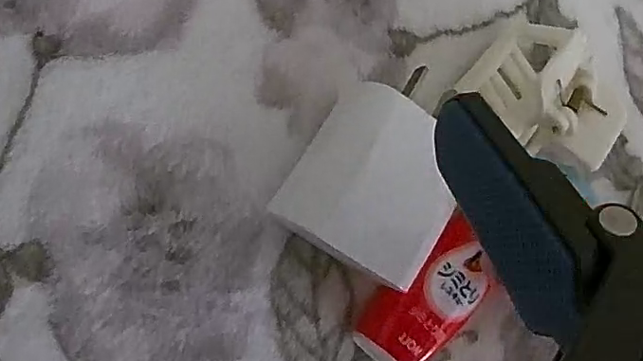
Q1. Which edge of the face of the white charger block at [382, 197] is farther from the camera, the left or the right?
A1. right

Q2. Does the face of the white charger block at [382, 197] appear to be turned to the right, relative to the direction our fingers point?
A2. yes

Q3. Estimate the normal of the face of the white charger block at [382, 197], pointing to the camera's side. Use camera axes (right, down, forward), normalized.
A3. [0.39, 0.06, -0.92]

